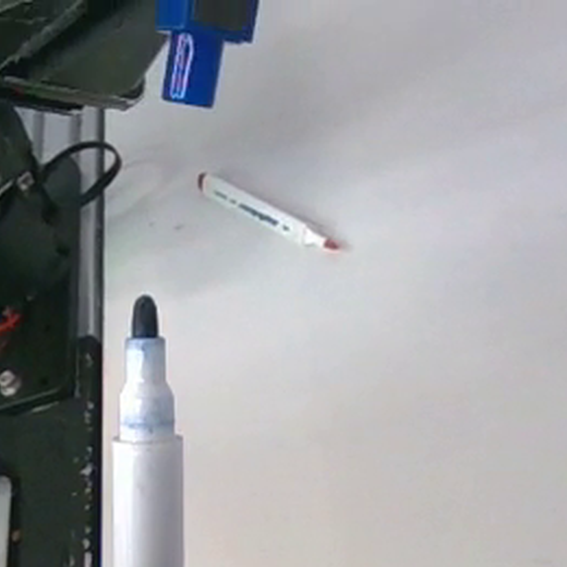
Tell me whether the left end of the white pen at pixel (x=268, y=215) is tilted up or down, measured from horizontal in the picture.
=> Up.
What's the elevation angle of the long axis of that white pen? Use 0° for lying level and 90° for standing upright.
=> 0 degrees.
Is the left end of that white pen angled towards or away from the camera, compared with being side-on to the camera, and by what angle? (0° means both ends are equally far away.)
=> Away by 42 degrees.
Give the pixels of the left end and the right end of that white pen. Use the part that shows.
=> (x=197, y=179) and (x=339, y=251)
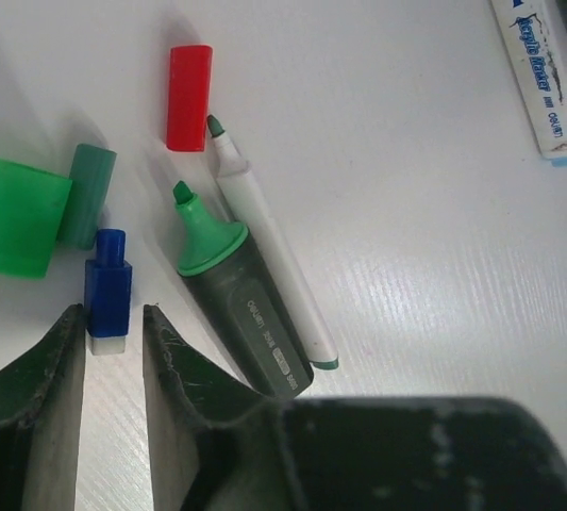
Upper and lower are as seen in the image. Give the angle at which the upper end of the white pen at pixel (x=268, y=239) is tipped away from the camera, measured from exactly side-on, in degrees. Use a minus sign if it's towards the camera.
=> -31
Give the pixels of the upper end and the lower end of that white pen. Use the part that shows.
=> (x=208, y=117) and (x=332, y=369)
